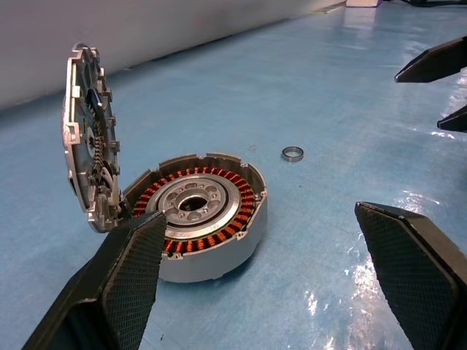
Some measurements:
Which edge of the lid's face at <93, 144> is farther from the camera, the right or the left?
right
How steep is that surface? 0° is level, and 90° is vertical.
87°
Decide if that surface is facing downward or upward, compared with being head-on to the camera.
up
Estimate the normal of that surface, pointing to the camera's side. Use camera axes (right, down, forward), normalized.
(0.98, -0.10, 0.14)
